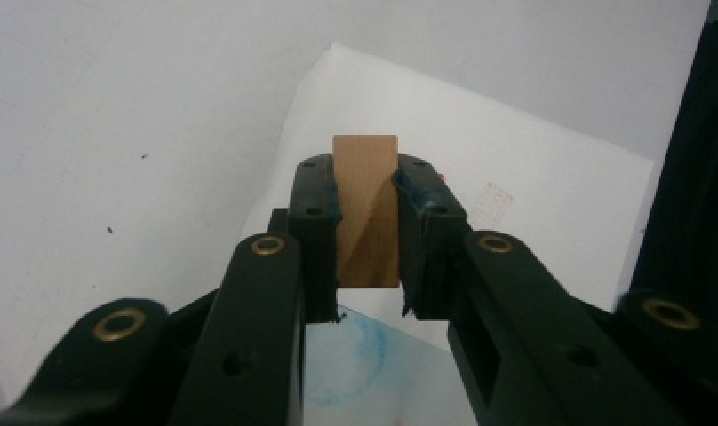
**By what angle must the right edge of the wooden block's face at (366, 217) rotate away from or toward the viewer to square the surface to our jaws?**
turn it toward the viewer by 1 degree

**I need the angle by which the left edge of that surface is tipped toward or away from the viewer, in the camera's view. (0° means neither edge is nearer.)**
toward the viewer by 5 degrees

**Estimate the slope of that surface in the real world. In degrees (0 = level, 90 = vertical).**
16 degrees

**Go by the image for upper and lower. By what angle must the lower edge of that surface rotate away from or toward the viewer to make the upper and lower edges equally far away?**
turn it toward the viewer by 4 degrees

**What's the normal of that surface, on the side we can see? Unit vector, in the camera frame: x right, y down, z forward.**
x=0.07, y=0.06, z=-1.00

